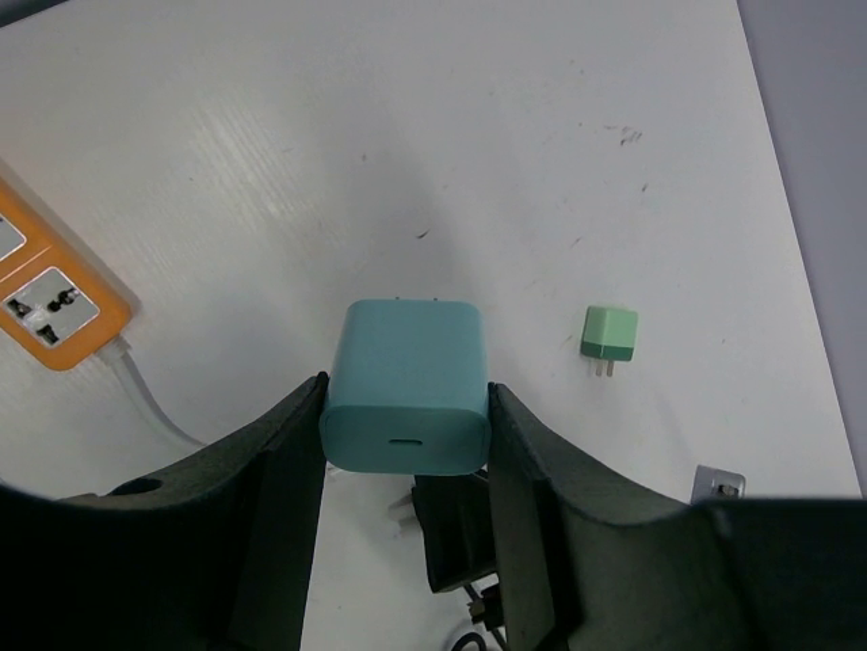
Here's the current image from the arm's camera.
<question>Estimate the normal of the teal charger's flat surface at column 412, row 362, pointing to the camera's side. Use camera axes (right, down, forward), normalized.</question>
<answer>[0.04, -0.79, -0.62]</answer>
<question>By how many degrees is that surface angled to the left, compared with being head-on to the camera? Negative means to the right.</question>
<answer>-2</answer>
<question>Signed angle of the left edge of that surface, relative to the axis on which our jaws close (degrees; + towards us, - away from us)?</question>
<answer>2</answer>
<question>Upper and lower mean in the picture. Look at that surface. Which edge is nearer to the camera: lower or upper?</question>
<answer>Lower.</answer>
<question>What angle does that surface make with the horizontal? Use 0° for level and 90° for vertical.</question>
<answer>63°.</answer>
